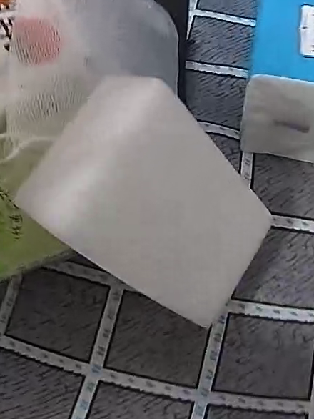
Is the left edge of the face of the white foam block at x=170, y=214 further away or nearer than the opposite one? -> Nearer.
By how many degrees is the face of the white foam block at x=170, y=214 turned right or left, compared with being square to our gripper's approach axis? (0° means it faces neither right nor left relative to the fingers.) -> 34 degrees right.
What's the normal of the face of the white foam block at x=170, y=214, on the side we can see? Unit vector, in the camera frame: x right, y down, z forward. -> [0.53, 0.32, -0.79]
